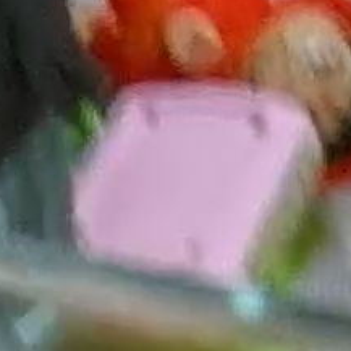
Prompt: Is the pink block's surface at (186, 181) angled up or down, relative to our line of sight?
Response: Up

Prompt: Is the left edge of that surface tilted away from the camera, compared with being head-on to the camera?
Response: Yes

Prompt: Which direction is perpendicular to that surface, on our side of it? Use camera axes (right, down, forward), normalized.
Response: [-0.19, -0.73, -0.66]

